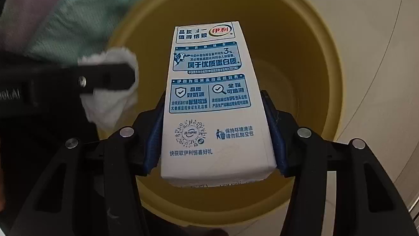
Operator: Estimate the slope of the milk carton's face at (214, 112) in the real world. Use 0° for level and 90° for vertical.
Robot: 32°
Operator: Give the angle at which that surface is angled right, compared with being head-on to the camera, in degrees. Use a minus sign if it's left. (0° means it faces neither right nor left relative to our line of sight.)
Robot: -4
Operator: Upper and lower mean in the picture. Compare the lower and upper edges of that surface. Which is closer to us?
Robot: lower
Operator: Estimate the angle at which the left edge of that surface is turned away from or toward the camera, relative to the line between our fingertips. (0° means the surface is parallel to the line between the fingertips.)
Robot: away by 4°
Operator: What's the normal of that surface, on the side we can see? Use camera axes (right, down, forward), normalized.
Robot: [-0.09, -0.48, -0.87]
